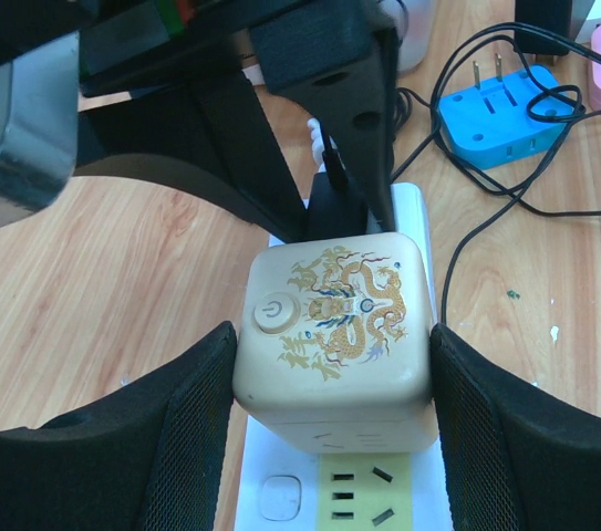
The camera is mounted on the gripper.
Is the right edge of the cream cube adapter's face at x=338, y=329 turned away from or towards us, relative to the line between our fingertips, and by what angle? towards by 13°
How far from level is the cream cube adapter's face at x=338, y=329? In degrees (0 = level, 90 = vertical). 3°
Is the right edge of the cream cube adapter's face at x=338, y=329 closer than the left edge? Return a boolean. true
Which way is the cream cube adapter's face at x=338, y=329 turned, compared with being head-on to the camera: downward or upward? up
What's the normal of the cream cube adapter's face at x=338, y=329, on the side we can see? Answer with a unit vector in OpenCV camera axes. (-0.29, -0.56, -0.78)
